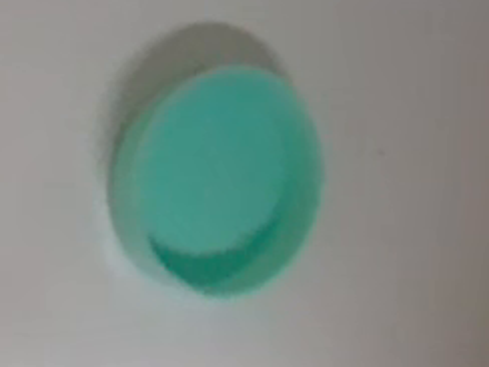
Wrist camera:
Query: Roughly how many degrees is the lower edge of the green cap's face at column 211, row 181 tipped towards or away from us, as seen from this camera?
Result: 5° away
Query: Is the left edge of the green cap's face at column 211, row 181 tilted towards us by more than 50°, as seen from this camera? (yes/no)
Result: no
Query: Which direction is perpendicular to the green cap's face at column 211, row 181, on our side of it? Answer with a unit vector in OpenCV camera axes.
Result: (0.53, 0.07, -0.85)
